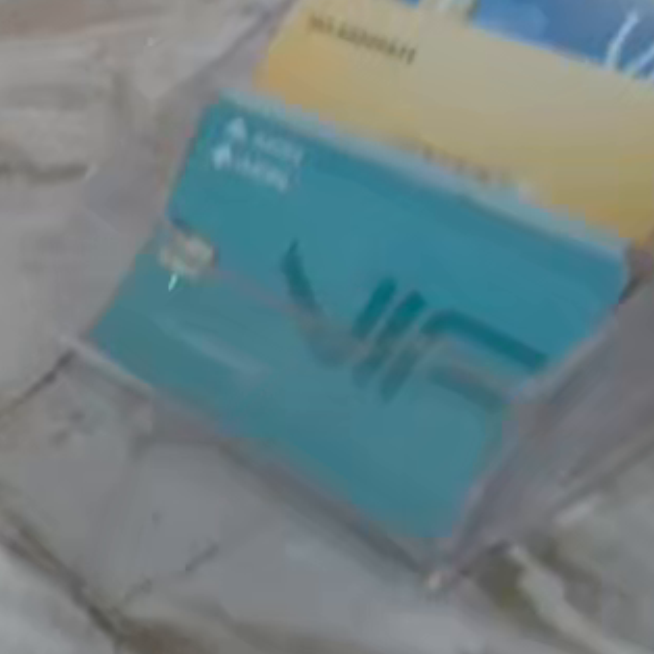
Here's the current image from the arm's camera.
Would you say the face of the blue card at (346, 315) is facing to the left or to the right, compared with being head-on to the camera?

Left

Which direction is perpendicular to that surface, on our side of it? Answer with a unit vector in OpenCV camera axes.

[-0.47, -0.06, -0.88]

